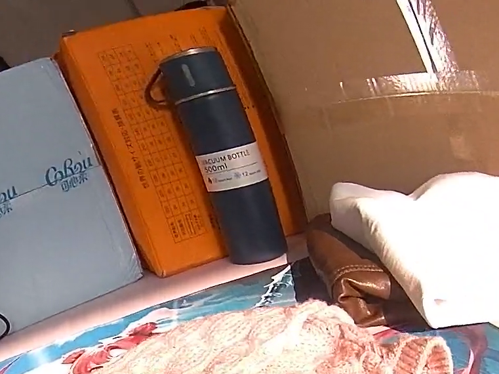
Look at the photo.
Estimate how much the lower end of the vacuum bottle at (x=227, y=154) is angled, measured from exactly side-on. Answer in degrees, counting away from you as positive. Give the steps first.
Ends: lower (x=263, y=262); upper (x=182, y=51)
Axis, upper to lower (right, down, forward): [0.28, 0.95, 0.14]
Result: 4
